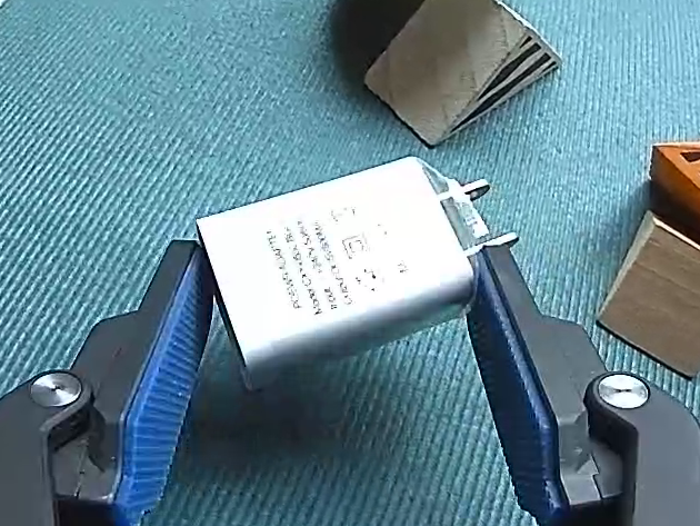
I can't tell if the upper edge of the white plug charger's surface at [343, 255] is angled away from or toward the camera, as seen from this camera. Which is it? Away
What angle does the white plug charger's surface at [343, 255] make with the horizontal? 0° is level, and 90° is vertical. 4 degrees
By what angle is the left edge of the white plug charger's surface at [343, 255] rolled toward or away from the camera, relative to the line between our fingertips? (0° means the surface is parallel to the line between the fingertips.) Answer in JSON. {"direction": "toward", "degrees": 3}
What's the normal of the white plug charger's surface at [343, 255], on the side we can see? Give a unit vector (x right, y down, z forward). (0.08, -0.41, -0.91)
